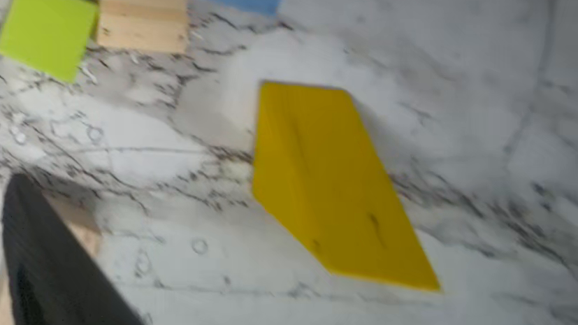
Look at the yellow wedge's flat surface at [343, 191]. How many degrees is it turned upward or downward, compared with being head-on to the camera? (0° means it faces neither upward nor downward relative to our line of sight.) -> Upward by 26 degrees
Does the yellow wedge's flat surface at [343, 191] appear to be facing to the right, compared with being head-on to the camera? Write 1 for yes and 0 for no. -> 1
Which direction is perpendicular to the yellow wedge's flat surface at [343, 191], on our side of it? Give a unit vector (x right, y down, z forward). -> [0.44, -0.41, -0.80]
